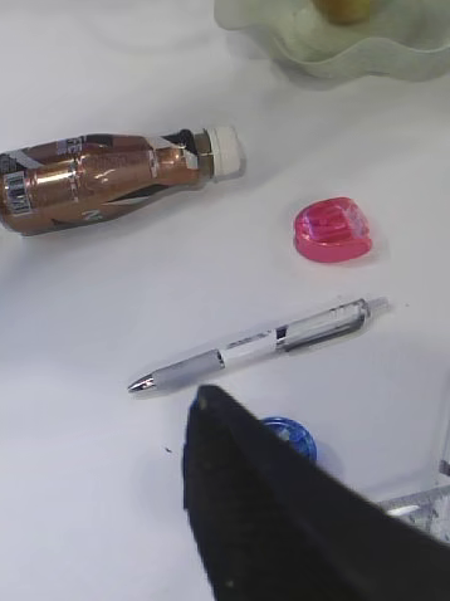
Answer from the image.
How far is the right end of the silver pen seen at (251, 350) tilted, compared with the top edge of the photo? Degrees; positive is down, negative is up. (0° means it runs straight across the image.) -18
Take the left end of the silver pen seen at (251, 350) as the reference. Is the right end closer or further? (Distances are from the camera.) Further
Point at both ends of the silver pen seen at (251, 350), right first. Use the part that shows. (388, 304) and (129, 390)
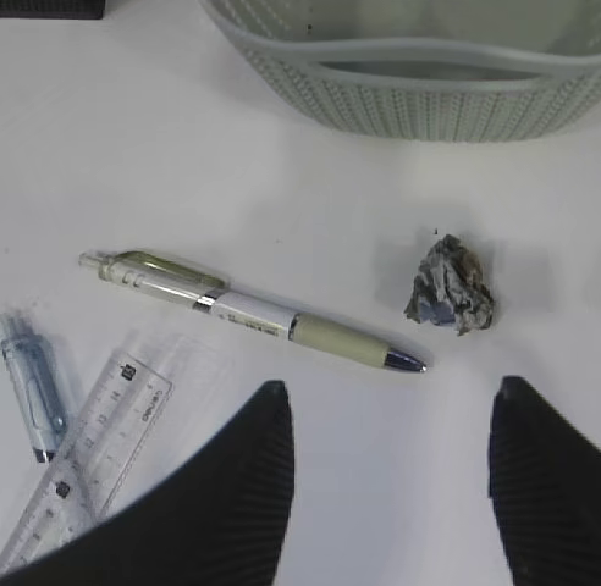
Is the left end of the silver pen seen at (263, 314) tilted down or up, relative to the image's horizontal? Up
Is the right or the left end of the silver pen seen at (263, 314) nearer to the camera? Right
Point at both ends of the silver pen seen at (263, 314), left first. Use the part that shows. (83, 250) and (424, 371)
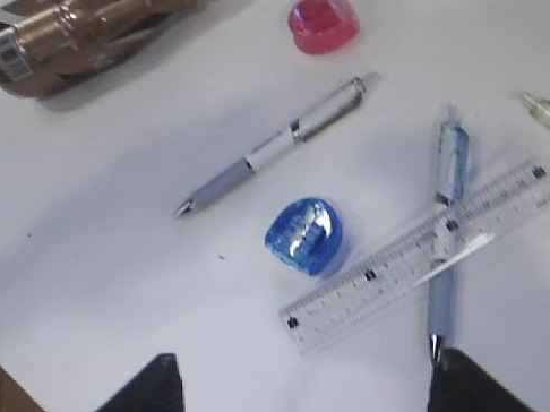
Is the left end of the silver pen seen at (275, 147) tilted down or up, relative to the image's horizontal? Down
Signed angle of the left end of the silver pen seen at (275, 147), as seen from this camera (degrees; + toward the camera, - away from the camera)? 4
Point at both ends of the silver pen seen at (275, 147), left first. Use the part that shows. (173, 216) and (379, 77)
